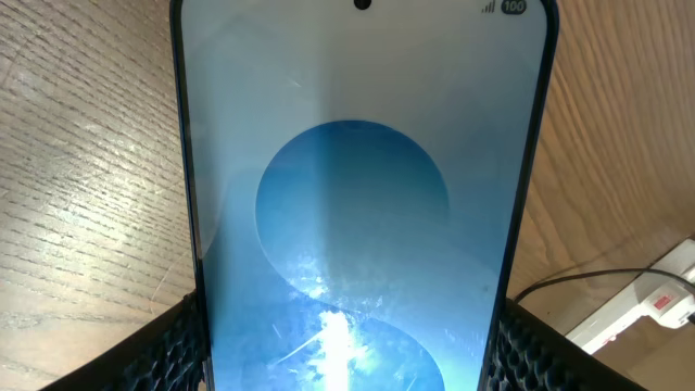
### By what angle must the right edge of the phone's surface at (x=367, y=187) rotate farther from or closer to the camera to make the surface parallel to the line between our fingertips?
Turn it 1° farther from the camera.

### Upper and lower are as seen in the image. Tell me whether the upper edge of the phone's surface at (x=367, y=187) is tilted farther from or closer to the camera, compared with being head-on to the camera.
Closer.

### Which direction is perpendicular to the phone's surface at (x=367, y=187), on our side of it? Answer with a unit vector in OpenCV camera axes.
[-0.02, 0.29, -0.96]

